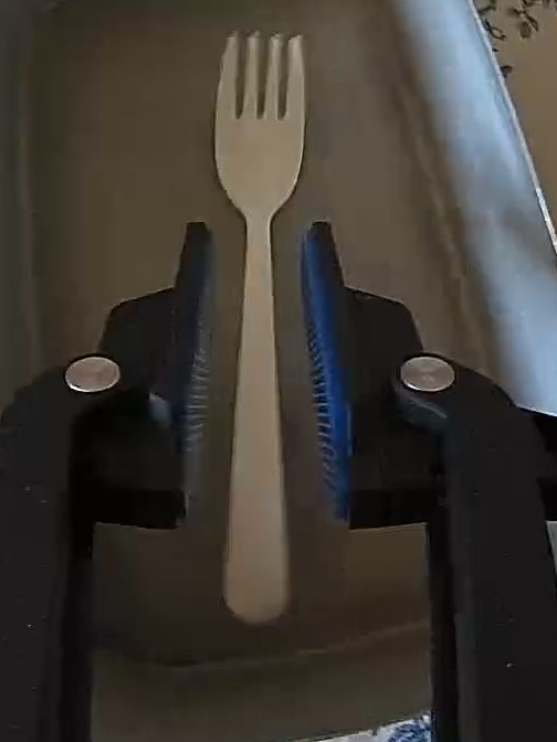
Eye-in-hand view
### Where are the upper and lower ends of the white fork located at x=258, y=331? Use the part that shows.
x=260, y=34 and x=256, y=623

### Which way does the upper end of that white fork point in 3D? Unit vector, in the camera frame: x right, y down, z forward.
x=0.00, y=-1.00, z=0.09

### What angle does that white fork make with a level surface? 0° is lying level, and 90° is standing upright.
1 degree.

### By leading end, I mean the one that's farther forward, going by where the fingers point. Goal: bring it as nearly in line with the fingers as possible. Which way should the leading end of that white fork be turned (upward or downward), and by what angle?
Turn it down by 45 degrees.

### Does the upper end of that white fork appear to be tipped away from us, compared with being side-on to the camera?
Yes.

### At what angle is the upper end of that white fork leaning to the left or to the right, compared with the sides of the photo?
0 degrees.

